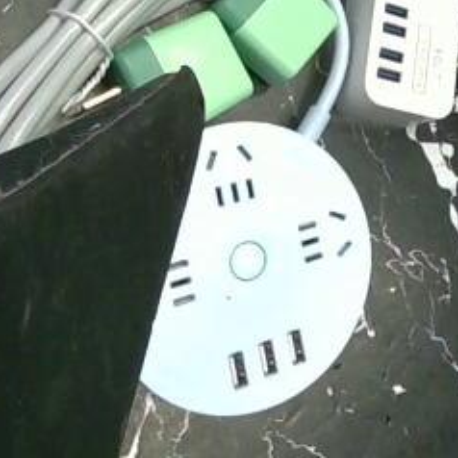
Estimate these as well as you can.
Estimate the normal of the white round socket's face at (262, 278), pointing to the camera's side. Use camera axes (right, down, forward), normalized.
[0.33, 0.01, -0.95]
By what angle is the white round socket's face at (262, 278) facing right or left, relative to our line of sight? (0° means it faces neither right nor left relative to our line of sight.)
22° right.
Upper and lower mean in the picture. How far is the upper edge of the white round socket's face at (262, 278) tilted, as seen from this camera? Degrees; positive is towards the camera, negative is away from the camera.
3
